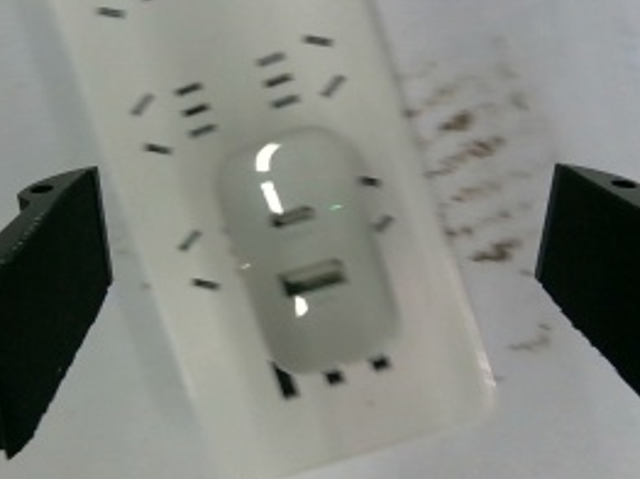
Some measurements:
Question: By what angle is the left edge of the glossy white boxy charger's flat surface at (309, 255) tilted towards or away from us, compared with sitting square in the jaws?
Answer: Away from us by 4 degrees

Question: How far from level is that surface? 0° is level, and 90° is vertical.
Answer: 0 degrees

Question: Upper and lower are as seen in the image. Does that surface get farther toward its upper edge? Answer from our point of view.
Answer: Nope

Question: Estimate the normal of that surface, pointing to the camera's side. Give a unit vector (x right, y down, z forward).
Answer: x=0.02, y=0.12, z=-0.99

